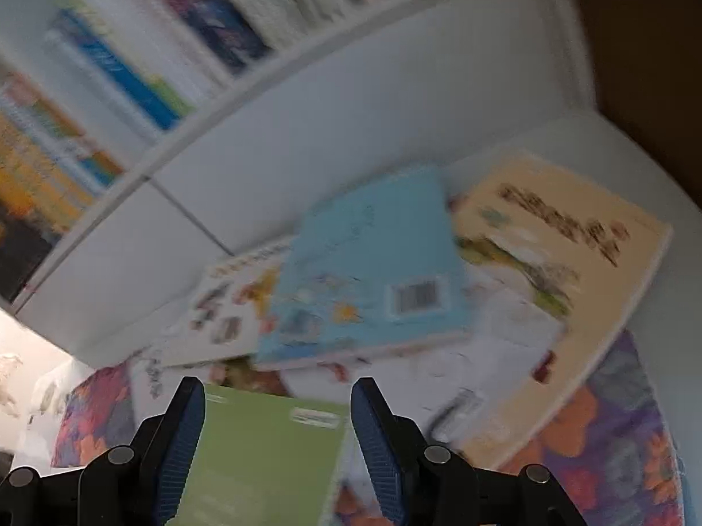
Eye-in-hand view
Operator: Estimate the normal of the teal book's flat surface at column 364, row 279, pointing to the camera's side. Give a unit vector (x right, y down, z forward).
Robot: (-0.42, -0.67, -0.61)
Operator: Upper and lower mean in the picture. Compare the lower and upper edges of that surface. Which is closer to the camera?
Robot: The lower edge
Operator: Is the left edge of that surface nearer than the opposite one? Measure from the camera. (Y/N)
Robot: N
